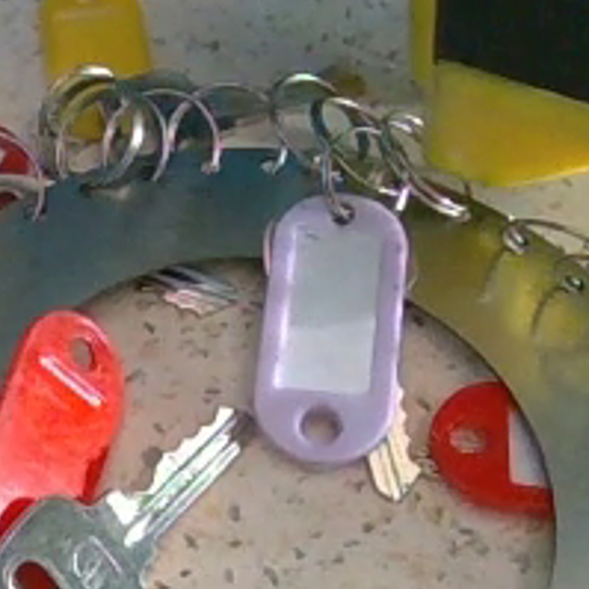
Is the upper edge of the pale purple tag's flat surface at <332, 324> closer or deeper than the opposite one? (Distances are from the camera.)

Deeper

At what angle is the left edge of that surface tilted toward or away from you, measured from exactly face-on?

0°

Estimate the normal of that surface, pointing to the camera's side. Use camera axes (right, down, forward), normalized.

[-0.02, -0.54, -0.84]

